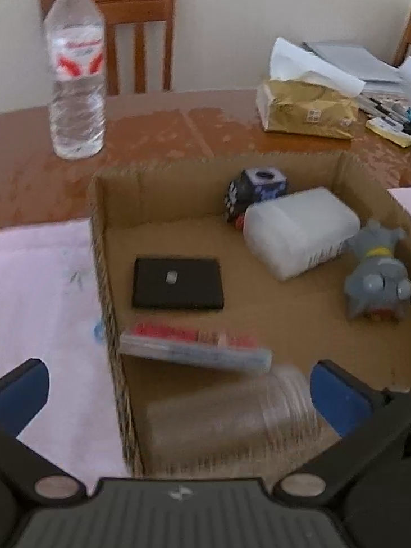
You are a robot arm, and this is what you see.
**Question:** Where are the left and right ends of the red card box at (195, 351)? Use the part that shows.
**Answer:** (119, 336) and (272, 364)

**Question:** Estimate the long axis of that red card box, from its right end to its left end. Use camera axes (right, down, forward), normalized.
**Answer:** [-0.98, -0.15, 0.14]

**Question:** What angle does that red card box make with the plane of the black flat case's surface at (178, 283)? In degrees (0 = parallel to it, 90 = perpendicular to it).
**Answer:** 7°.

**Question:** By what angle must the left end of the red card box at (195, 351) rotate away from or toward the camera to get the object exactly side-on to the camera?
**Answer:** Turn it toward the camera by 8°.

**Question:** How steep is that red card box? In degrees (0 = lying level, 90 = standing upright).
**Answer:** 5°.

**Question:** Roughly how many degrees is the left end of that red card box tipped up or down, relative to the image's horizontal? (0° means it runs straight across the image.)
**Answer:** Up by 10°.

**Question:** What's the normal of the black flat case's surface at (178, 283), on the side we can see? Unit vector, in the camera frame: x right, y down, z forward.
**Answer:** [0.12, -0.66, -0.74]

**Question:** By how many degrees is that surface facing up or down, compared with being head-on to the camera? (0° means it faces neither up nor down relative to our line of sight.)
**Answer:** Up by 40°.

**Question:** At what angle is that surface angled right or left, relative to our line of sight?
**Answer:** Right by 5°.

